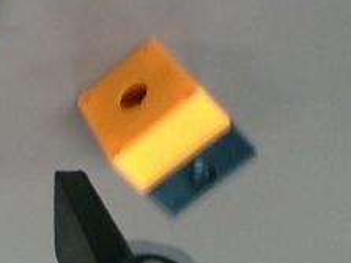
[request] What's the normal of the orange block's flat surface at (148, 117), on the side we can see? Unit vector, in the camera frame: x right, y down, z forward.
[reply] [-0.51, -0.55, -0.66]
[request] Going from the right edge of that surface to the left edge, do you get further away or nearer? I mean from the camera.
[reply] Further away.
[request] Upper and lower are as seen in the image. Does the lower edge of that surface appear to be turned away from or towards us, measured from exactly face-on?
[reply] Towards us.
